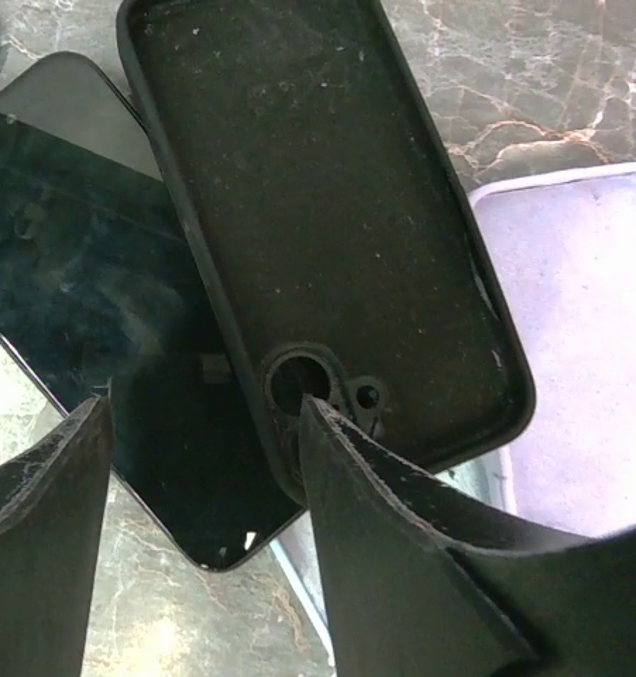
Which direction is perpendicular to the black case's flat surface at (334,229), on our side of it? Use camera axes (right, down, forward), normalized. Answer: x=0.19, y=0.01, z=-0.98
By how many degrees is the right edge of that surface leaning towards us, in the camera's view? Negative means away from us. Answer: -13
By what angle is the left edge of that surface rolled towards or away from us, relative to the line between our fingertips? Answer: 1 degree towards us
